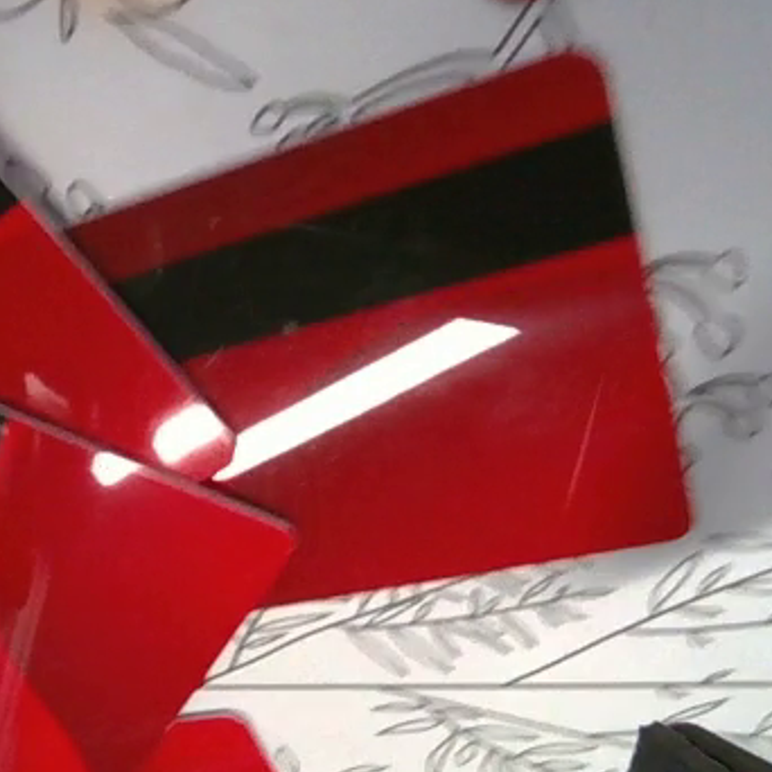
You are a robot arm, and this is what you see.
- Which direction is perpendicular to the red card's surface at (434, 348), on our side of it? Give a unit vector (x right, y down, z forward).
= [-0.02, 0.54, -0.84]
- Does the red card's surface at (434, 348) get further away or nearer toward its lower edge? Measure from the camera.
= Further away
